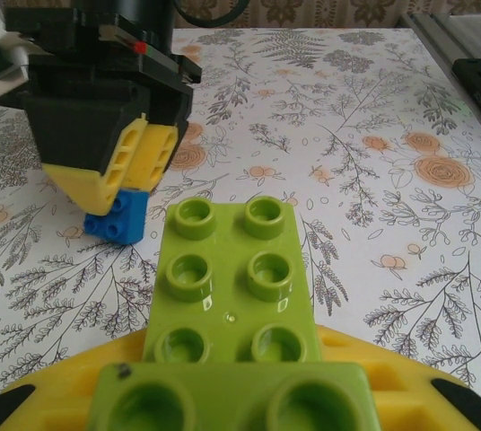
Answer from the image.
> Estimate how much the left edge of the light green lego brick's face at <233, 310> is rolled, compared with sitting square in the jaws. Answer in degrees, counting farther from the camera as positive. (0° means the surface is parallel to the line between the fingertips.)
0
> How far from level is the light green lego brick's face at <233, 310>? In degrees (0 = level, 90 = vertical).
5 degrees
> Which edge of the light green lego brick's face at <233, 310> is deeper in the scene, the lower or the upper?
upper
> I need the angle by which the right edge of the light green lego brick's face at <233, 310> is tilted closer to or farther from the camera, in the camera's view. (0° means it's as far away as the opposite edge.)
0 degrees
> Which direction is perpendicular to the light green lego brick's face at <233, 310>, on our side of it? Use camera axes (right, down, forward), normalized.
[0.02, -0.66, -0.75]
